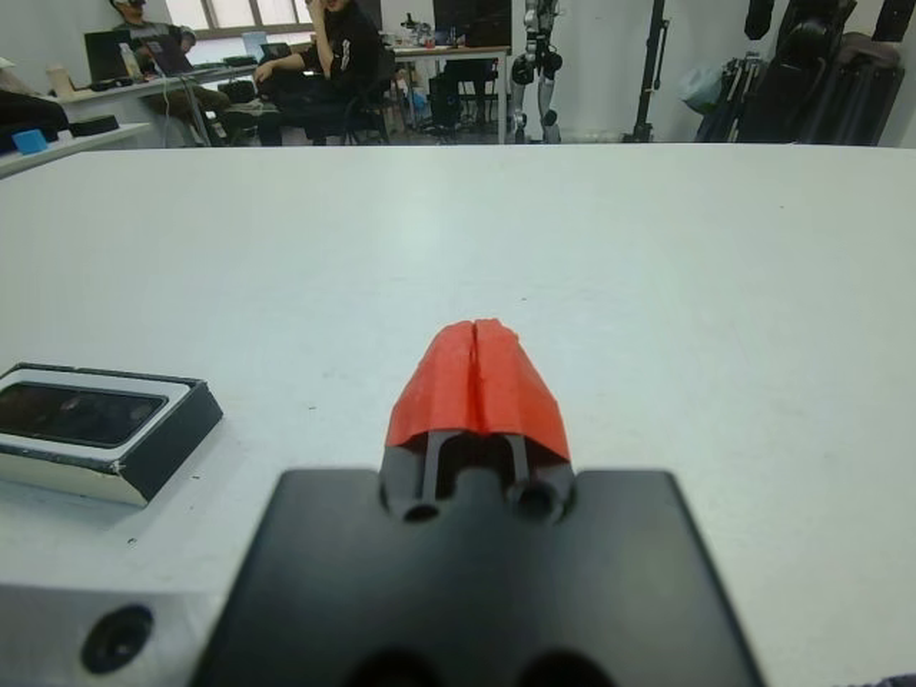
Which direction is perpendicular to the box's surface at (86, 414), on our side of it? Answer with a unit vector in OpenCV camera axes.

x=-0.08, y=-0.83, z=-0.55

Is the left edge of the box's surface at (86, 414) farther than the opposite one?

Yes

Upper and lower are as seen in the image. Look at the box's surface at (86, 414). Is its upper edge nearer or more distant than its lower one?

More distant

